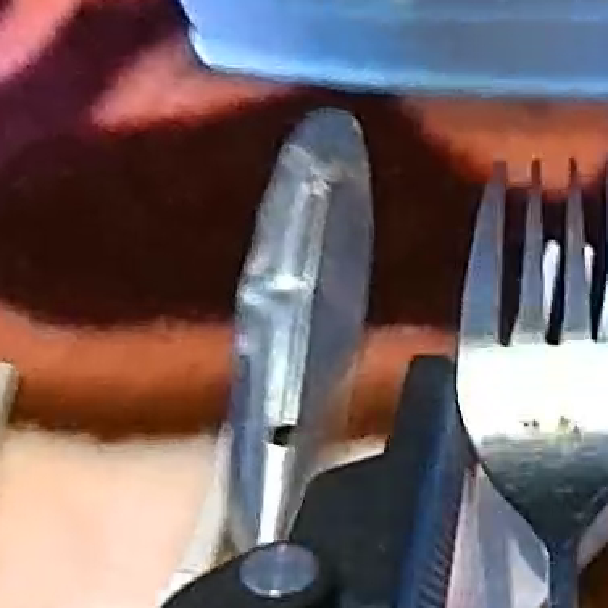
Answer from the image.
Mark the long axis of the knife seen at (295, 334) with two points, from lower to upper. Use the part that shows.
(262, 559) and (336, 109)

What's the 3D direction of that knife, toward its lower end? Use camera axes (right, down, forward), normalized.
[-0.15, 0.84, -0.52]

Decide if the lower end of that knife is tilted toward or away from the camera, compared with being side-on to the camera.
Toward.

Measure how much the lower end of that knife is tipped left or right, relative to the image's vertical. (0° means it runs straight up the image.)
Left by 9 degrees.

